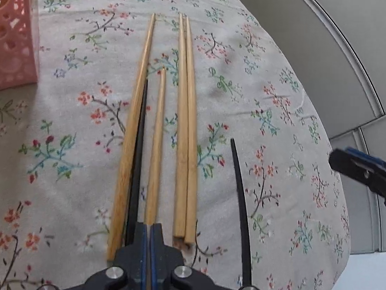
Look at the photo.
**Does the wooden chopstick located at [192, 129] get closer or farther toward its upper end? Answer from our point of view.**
farther

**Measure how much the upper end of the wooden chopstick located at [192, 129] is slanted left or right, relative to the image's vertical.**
1 degree left

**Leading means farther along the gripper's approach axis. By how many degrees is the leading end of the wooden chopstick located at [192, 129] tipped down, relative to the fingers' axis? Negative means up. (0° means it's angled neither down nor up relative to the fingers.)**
-59

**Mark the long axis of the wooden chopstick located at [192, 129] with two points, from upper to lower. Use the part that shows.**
[186, 16] and [189, 244]

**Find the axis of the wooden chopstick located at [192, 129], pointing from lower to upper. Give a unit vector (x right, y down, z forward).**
[0.00, -0.91, 0.41]

